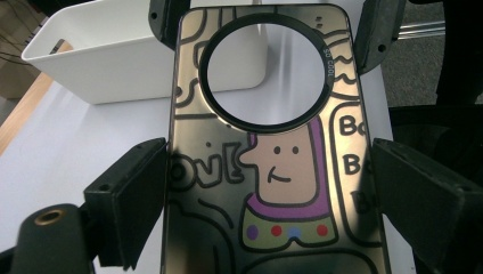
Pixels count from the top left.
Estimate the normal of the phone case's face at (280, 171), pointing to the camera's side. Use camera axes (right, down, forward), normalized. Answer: (-0.04, -0.30, -0.95)
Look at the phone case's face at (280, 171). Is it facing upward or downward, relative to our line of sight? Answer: Up
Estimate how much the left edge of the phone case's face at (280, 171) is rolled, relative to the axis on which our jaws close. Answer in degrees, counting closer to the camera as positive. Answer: -2
